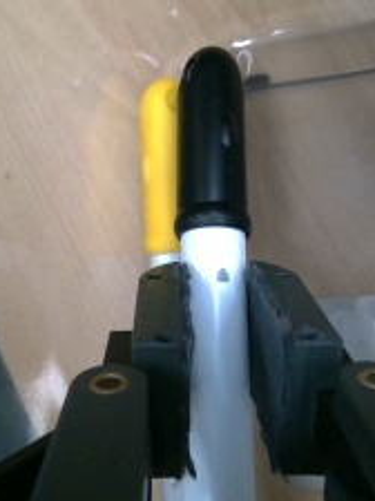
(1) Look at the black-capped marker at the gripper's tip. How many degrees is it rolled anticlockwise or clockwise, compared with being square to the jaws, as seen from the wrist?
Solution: 0°
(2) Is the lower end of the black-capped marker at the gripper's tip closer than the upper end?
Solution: Yes
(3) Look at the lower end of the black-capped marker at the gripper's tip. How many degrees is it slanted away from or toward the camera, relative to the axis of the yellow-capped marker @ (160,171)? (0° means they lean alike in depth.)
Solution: 9° toward the camera
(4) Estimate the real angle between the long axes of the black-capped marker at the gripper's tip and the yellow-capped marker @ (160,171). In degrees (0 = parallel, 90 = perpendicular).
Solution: 9°
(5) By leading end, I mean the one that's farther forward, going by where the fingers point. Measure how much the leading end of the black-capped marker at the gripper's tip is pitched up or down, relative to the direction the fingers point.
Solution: 66° up
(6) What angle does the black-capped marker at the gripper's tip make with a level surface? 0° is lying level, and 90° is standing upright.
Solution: 6°
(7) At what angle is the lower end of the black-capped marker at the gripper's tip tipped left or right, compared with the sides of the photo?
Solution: 0°
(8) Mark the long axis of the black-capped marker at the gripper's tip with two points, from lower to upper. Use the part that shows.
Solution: (210,235) and (211,48)
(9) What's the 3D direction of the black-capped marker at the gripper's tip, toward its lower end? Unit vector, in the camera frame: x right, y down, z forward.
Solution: [-0.01, 0.99, -0.15]
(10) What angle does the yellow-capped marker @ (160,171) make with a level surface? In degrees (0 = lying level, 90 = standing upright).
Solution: 3°
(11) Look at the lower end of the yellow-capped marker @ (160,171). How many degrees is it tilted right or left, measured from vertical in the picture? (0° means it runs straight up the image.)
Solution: 0°
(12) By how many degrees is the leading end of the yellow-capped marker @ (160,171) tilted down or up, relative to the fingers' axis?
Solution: 74° up
